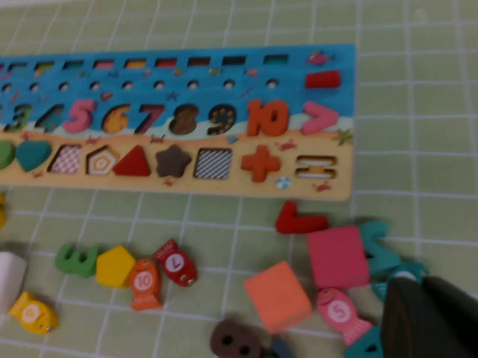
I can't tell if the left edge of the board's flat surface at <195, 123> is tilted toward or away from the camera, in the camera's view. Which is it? away
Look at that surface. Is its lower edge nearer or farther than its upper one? nearer
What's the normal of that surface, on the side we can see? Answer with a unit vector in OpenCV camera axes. x=-0.19, y=-0.53, z=-0.83
